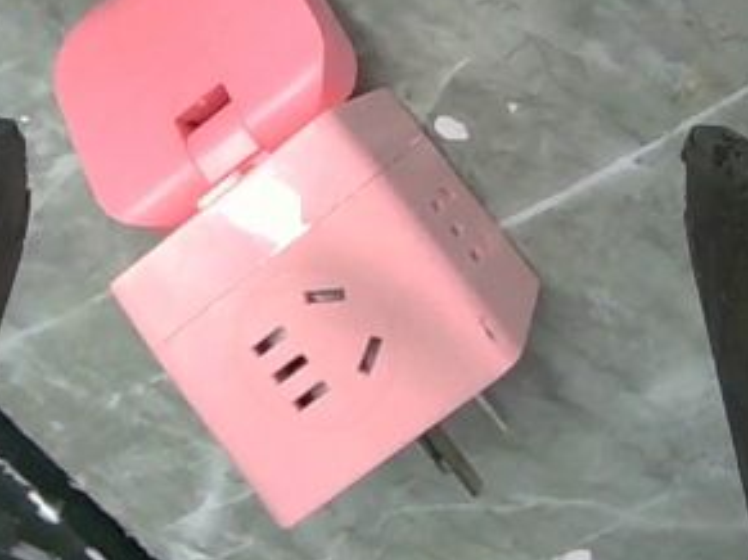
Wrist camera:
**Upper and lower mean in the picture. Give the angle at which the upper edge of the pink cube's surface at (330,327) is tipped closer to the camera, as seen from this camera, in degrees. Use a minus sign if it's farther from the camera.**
16

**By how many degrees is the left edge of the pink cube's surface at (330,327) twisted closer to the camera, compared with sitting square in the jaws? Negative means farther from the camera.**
-11

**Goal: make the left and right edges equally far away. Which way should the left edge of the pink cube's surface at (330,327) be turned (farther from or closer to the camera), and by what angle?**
Turn it closer to the camera by 15 deg.

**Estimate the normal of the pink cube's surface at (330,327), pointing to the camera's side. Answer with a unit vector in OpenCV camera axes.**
(-0.21, 0.24, -0.95)

